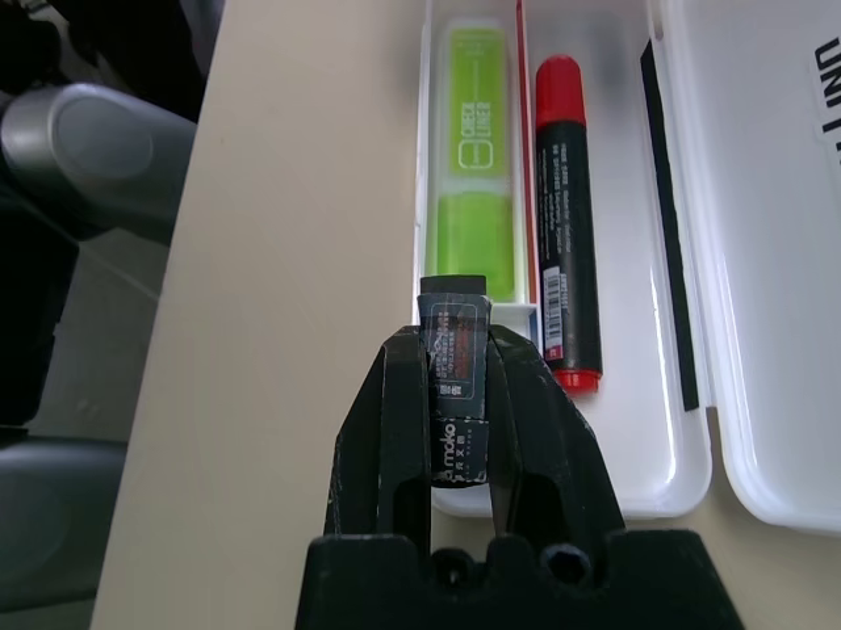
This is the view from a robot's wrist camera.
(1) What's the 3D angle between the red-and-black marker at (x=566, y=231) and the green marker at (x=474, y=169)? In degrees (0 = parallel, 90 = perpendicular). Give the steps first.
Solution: Ends: lower (x=572, y=394); upper (x=557, y=56)
Axis, upper to lower (right, down, forward): (-0.04, 0.96, -0.28)
Other ends: upper (x=474, y=19); lower (x=473, y=301)
Other axis, lower to upper: (0.04, -0.96, 0.28)
Result: 0 degrees
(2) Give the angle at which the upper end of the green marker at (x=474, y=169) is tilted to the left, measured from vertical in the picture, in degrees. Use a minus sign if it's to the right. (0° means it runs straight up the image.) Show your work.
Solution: Ends: upper (x=474, y=19); lower (x=473, y=301)
Result: 0
